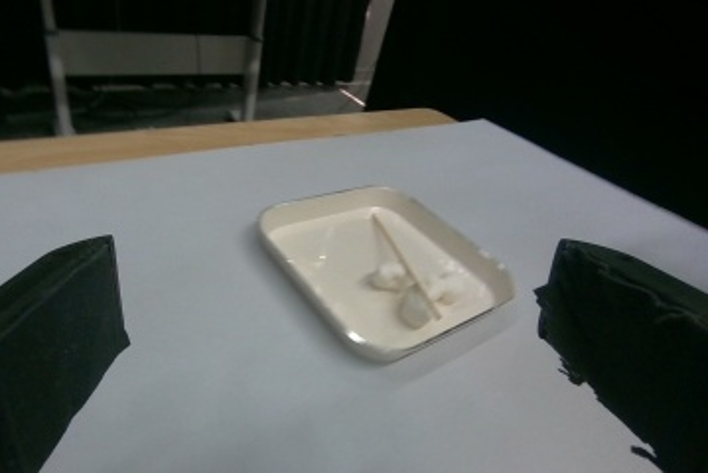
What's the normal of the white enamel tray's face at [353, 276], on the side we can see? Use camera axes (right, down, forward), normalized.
x=0.24, y=-0.78, z=-0.57

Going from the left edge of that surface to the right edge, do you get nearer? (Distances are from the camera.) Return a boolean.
false

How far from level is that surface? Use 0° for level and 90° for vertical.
1 degree

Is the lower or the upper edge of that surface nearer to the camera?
the lower edge

